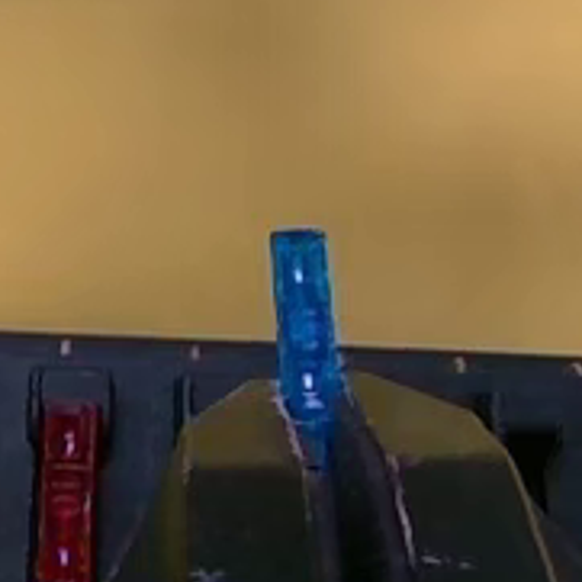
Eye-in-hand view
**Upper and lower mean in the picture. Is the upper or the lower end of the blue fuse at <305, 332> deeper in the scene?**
Upper

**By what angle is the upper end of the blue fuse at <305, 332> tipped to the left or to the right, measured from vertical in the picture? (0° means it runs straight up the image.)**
Left by 6°

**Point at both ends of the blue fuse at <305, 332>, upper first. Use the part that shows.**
<295, 229> and <316, 436>

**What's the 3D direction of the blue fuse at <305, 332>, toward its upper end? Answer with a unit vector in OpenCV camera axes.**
[-0.06, -0.67, 0.74]

